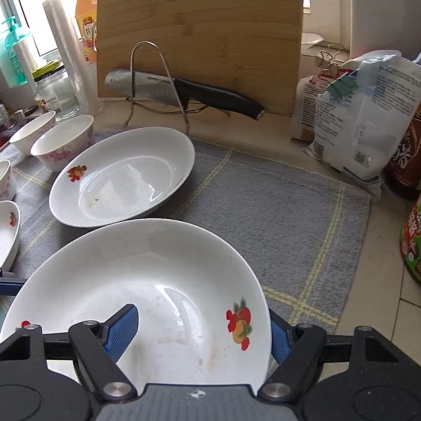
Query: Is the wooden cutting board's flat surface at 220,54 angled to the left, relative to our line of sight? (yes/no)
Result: Yes
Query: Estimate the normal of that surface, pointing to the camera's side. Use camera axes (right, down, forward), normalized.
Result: (-0.51, 0.39, -0.76)
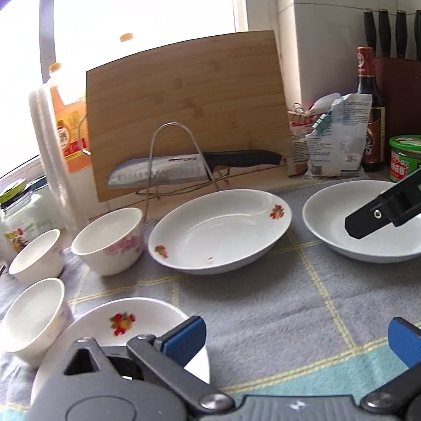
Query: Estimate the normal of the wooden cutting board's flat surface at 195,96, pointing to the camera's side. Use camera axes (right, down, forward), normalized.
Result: (-0.01, 0.12, -0.99)
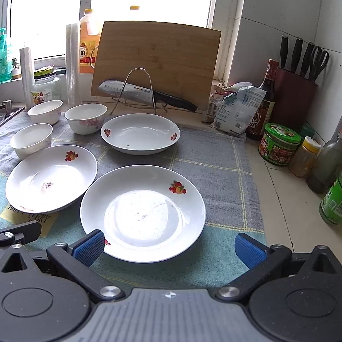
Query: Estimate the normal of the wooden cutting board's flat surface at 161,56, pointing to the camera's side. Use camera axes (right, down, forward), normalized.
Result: (-0.09, 0.33, -0.94)
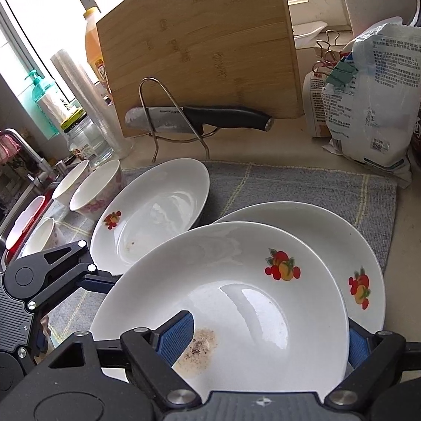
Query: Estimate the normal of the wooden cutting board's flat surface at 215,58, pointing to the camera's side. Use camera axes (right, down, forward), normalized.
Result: (-0.60, 0.49, -0.63)
